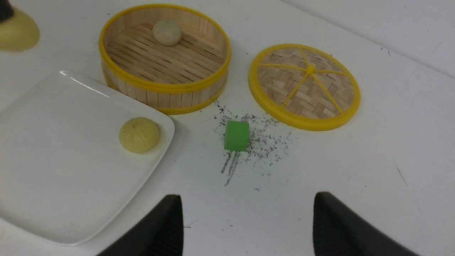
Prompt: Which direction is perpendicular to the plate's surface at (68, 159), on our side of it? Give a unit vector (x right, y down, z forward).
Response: x=0.15, y=-0.60, z=-0.79

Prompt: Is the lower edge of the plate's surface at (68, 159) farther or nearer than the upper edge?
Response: nearer

